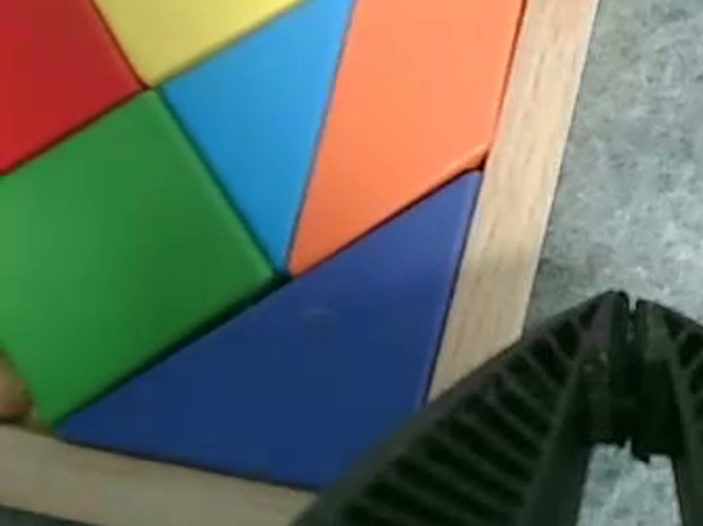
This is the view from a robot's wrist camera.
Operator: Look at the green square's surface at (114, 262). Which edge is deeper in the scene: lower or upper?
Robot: the upper edge
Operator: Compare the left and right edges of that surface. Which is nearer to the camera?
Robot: the right edge
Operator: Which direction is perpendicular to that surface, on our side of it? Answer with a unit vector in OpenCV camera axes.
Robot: [-0.28, -0.12, -0.95]
